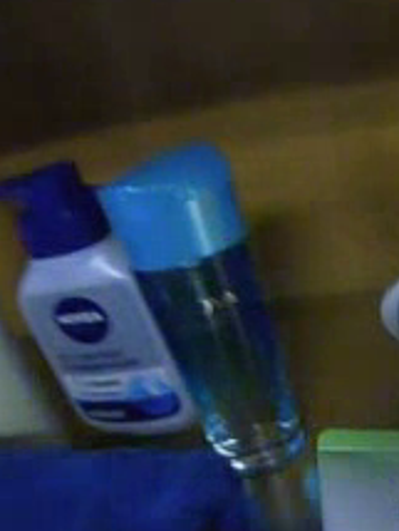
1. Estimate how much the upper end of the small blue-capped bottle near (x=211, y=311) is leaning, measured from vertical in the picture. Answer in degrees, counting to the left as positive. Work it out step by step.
Ends: upper (x=153, y=154); lower (x=273, y=467)
Result: 21
